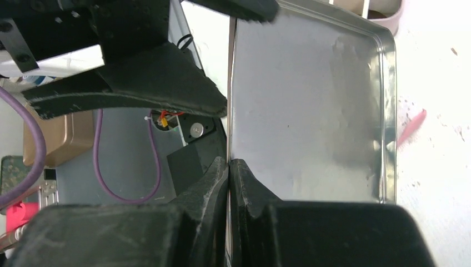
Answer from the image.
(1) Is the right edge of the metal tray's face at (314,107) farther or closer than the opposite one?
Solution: farther
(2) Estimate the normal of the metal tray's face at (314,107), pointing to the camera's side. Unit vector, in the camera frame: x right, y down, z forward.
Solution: (0.48, -0.02, -0.88)
